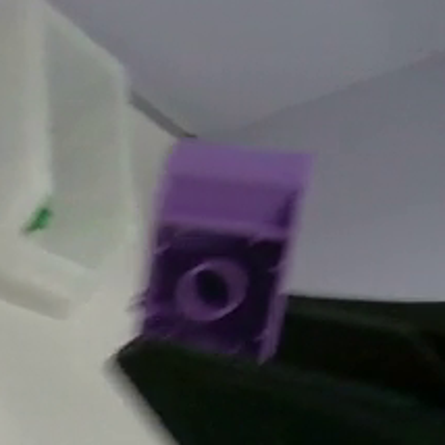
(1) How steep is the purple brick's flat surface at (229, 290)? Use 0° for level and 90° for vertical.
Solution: 74 degrees
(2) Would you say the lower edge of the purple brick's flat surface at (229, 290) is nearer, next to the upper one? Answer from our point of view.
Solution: No
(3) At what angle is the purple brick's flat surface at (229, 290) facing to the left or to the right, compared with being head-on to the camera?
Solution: 3 degrees left
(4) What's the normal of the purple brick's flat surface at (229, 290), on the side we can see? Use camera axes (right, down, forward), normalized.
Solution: (-0.05, 0.12, -0.99)
